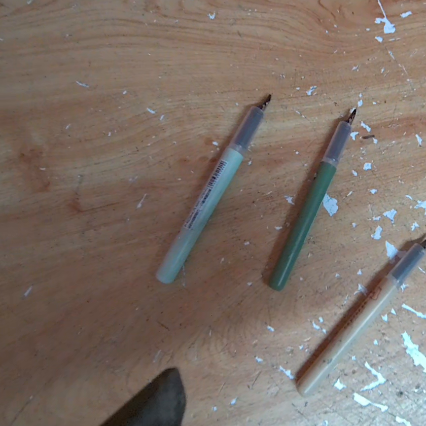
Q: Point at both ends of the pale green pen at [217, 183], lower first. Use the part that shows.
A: [161, 282] and [268, 93]
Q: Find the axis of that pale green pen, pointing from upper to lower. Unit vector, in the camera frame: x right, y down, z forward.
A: (-0.48, 0.87, -0.10)
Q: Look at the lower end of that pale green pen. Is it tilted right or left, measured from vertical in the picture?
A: Left
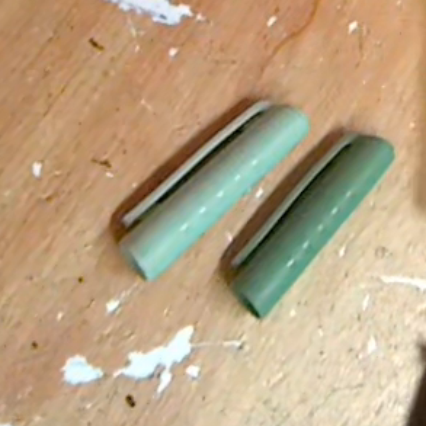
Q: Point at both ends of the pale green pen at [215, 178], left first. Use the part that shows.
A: [126, 256] and [297, 106]
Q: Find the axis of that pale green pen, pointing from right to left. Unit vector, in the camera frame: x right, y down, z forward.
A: (-0.76, 0.61, -0.22)
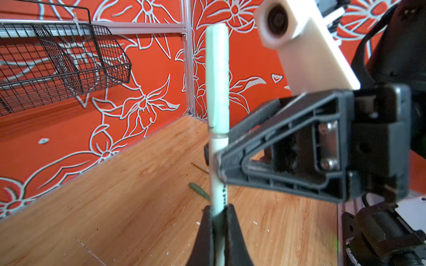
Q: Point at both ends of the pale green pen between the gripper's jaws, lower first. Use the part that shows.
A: [218, 265] and [217, 23]
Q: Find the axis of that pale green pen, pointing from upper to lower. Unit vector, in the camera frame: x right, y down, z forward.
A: (0.01, 0.98, 0.18)
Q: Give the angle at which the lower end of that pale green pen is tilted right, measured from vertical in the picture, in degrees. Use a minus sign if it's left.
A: 0
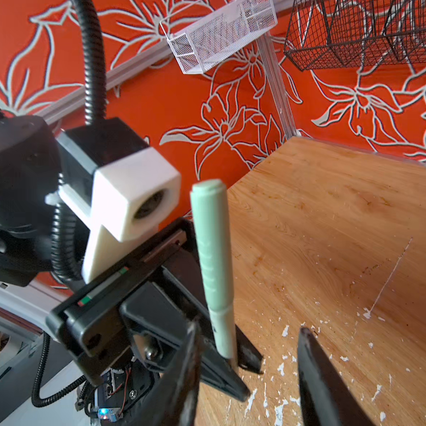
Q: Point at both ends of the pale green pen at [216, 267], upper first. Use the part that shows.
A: [207, 180] and [227, 370]
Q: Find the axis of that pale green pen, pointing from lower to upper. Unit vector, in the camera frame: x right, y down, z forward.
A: (-0.09, -0.81, -0.58)
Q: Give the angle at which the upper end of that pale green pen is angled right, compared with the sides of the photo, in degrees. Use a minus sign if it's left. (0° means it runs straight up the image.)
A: -6
